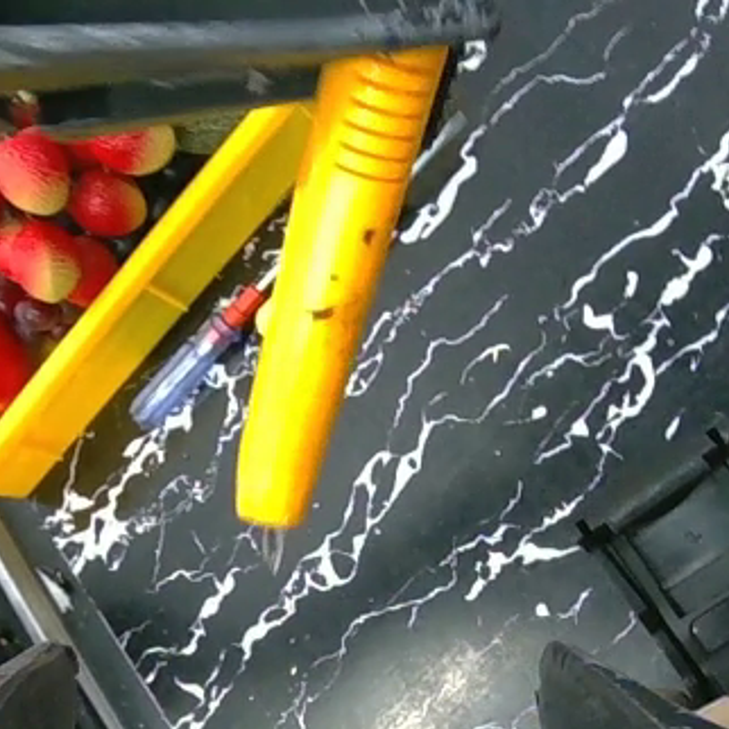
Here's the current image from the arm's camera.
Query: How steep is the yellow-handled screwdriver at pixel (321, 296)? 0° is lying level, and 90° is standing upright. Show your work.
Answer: Ends: lower (264, 527); upper (386, 30)
Axis, upper to lower (right, down, forward): [-0.25, 0.86, 0.44]
Up: [-0.47, -0.30, -0.83]
Result: 30°
